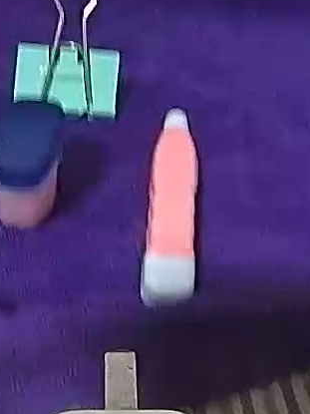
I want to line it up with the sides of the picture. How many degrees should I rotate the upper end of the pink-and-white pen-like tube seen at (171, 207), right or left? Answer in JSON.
{"turn": "left", "degrees": 2}
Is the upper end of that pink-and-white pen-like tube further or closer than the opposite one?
Further.
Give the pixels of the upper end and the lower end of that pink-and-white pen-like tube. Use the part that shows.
(174, 109) and (168, 305)
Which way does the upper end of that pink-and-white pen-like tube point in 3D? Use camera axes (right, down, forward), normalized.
(0.04, -0.72, 0.69)
